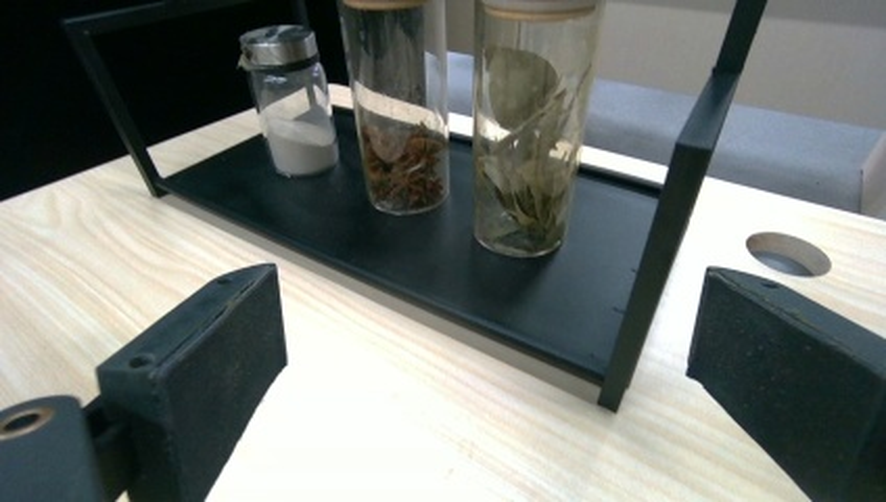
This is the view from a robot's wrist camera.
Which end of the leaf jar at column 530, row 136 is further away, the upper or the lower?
Lower.

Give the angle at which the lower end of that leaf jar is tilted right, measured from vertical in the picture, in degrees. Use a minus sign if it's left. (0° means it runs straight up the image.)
-6

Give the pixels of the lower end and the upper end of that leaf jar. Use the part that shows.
column 517, row 256 and column 544, row 0

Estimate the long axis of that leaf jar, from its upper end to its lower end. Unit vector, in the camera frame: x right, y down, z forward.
[0.02, 0.78, 0.62]

